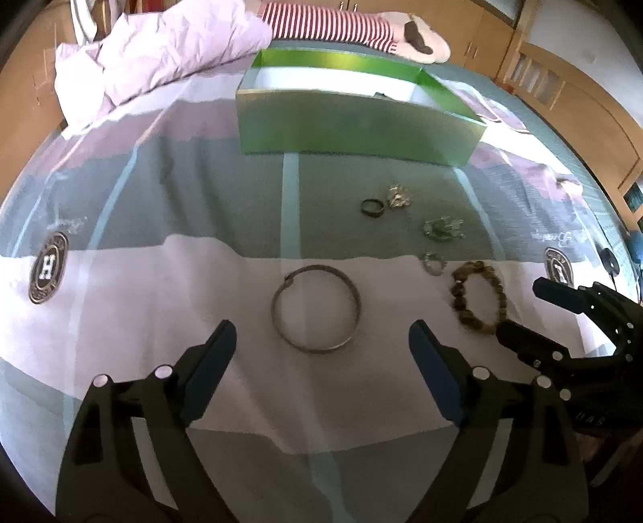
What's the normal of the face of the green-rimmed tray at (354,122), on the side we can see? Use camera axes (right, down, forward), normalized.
x=0.10, y=0.88, z=-0.47
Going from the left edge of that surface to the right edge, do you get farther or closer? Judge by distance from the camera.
Farther
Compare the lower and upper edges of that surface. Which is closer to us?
Upper
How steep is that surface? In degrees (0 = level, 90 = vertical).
89 deg
